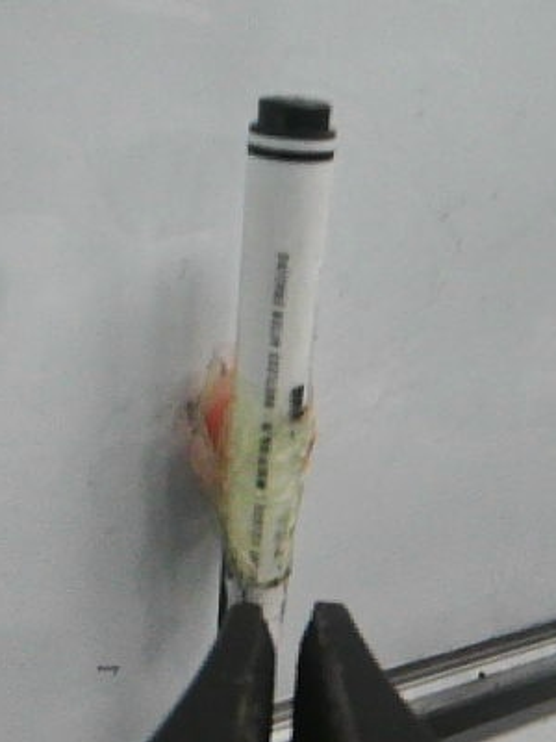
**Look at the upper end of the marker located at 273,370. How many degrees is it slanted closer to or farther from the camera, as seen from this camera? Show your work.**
Ends: upper 298,97; lower 249,635
Axis, lower to upper (right, down, forward): [0.09, -0.94, -0.34]
Result: closer by 21°

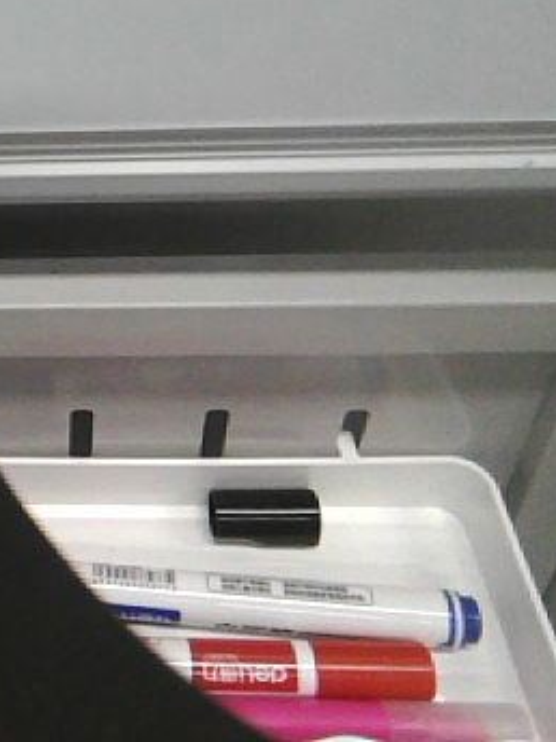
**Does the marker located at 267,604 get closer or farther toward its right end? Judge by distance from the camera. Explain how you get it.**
Ends: right 481,621; left 75,589
Axis, left to right (right, down, forward): [0.99, 0.01, 0.16]
Result: farther

